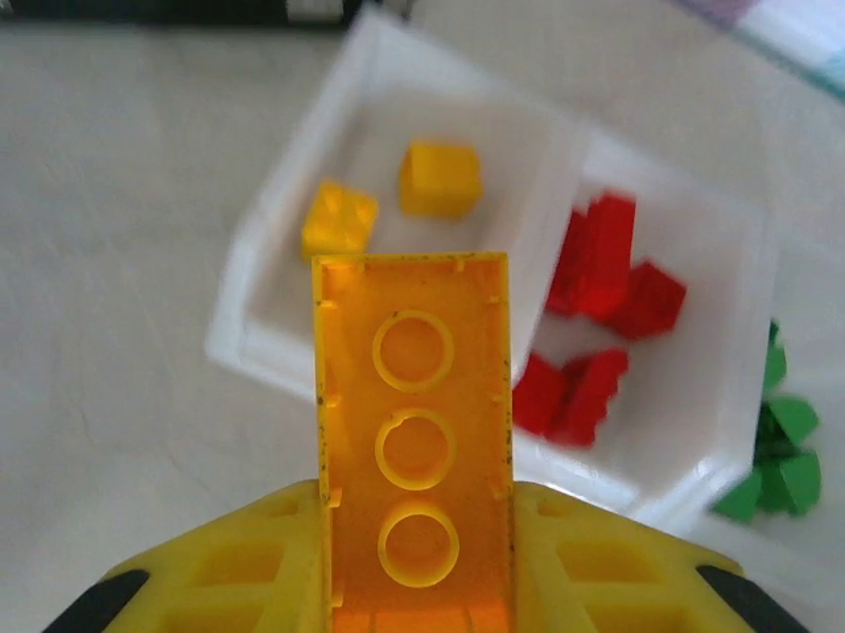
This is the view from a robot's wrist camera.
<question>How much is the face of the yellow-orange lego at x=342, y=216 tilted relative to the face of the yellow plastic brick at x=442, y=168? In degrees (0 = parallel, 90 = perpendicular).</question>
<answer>9°</answer>
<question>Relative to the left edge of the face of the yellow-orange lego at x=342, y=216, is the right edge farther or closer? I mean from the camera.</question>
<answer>Farther</answer>
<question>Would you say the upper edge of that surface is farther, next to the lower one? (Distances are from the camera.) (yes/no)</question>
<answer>Yes</answer>
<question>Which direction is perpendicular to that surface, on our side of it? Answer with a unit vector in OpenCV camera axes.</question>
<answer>x=0.35, y=-0.23, z=-0.91</answer>
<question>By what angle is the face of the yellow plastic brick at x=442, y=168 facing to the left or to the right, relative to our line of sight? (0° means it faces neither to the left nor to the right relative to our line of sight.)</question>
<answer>To the right by 15°</answer>
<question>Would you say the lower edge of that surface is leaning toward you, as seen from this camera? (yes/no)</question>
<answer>Yes</answer>
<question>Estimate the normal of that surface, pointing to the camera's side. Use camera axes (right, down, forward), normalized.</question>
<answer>x=0.19, y=-0.21, z=-0.96</answer>
